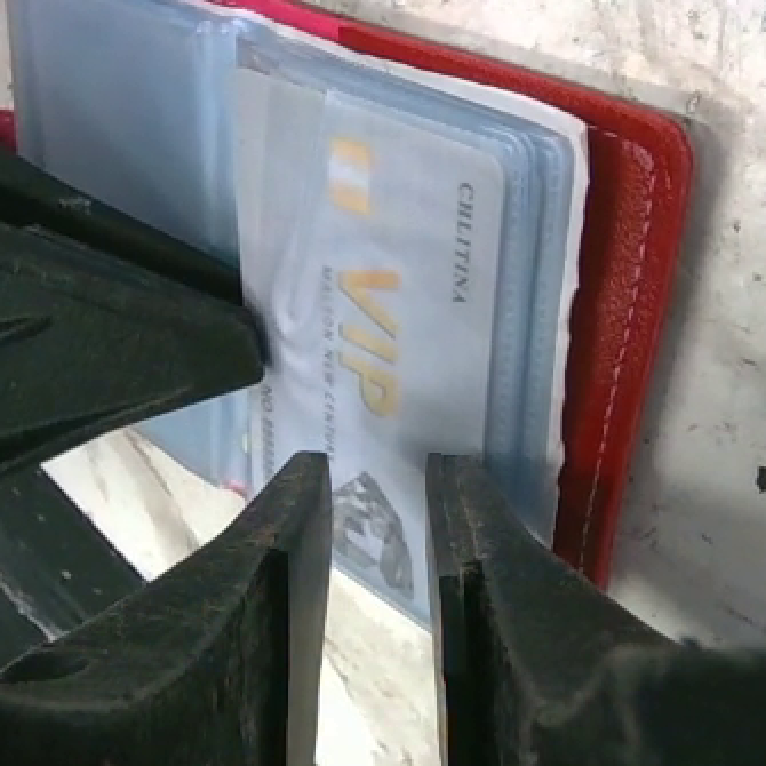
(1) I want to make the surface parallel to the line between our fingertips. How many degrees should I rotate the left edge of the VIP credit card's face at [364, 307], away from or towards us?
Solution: turn it 43 degrees towards us
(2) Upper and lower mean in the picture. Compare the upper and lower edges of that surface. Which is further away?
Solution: lower
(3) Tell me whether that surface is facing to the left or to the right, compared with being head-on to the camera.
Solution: left
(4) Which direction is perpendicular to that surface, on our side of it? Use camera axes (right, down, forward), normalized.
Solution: [-0.70, 0.35, -0.63]
